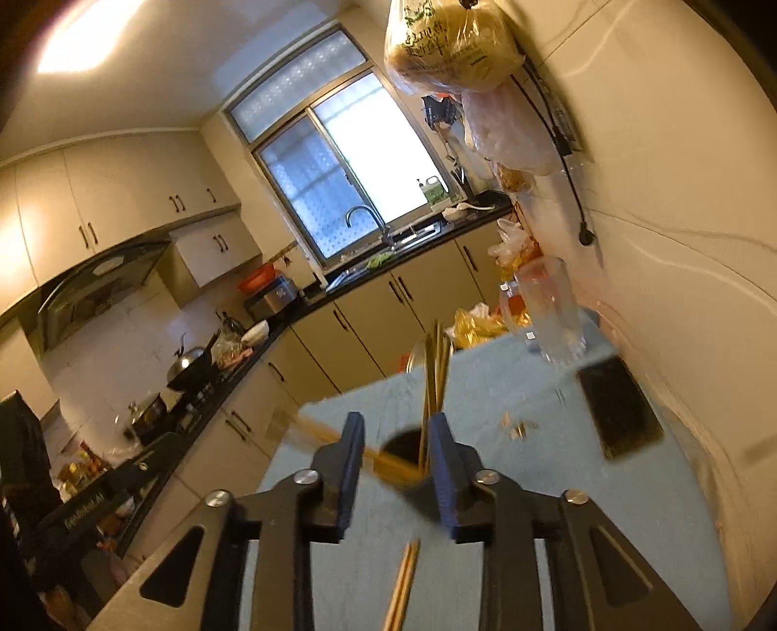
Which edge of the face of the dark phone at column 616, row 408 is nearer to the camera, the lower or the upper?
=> the lower edge
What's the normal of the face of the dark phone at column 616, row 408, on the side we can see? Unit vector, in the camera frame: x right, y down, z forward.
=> [-0.53, -0.79, -0.31]
